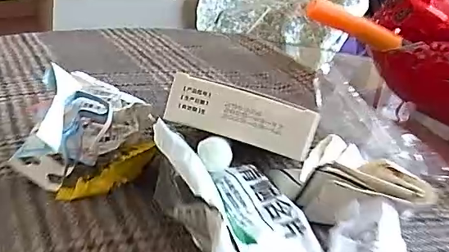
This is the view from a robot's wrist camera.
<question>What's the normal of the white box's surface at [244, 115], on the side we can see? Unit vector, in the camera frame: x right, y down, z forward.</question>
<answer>(-0.12, -0.03, -0.99)</answer>
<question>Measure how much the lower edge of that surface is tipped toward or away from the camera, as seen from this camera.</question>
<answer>toward by 3 deg</answer>
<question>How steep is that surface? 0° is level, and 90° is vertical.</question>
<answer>67 deg</answer>
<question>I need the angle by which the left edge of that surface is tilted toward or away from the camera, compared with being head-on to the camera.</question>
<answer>away by 5 deg</answer>
